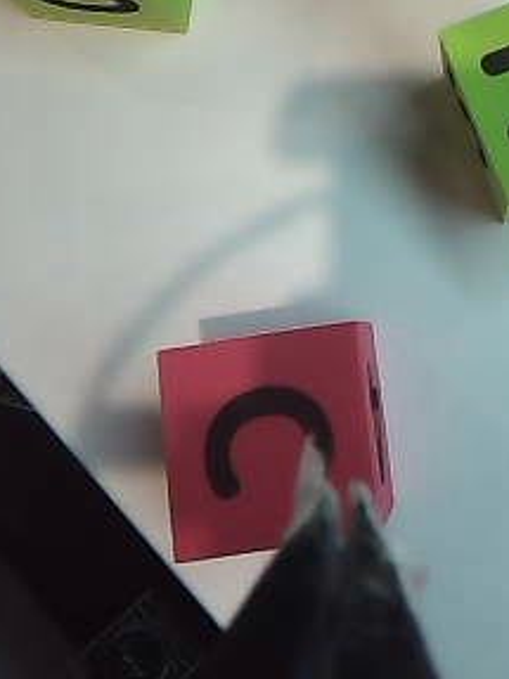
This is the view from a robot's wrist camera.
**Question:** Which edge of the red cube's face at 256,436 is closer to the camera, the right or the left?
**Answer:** right

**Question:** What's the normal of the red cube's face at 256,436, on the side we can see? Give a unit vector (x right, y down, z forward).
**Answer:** (-0.19, 0.01, -0.98)

